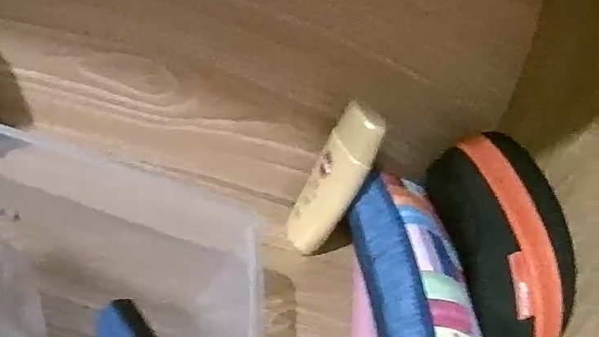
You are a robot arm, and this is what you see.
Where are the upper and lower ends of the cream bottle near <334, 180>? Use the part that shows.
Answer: <368, 107> and <295, 250>
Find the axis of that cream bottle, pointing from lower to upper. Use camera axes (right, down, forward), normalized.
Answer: [0.42, -0.80, -0.43]
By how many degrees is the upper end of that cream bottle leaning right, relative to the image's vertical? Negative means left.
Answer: 27
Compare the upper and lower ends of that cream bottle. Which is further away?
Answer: The lower end
